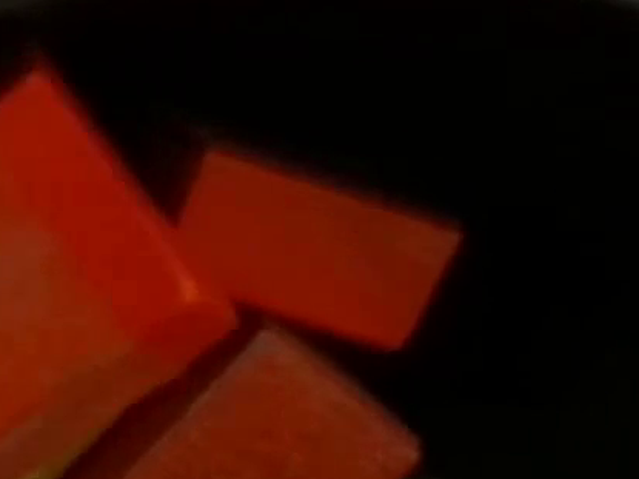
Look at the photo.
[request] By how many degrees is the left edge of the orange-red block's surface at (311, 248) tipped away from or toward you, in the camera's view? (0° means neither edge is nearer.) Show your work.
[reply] Normal (right, down, forward): x=0.37, y=0.17, z=-0.92
Result: Toward by 22°
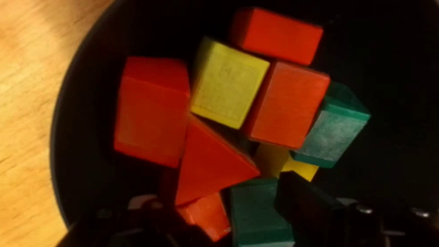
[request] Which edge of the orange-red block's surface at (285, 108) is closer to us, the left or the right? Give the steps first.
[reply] Normal (right, down, forward): x=0.19, y=0.31, z=-0.93
Result: Left
